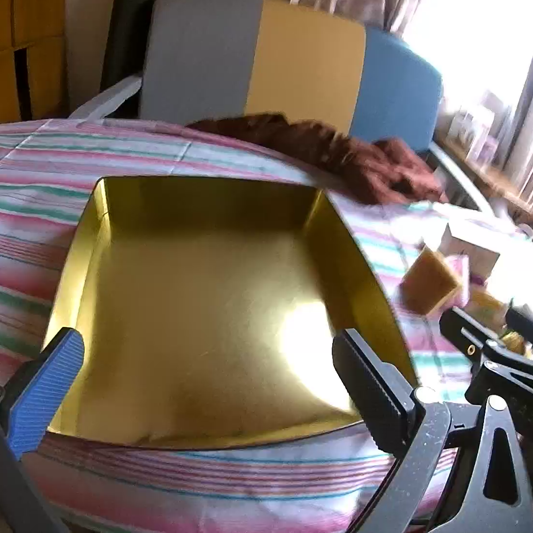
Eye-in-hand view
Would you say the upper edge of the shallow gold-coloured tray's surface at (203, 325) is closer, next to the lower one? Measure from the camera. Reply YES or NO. NO
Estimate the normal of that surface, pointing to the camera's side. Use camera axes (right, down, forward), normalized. x=0.25, y=-0.66, z=-0.71
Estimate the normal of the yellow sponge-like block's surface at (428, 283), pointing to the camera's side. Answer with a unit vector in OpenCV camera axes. x=-0.79, y=-0.11, z=-0.61
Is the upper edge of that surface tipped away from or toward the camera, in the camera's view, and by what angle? 3° away
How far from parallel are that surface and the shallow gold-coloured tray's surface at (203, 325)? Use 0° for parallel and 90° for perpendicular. 72°
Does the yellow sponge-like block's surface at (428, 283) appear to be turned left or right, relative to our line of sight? left
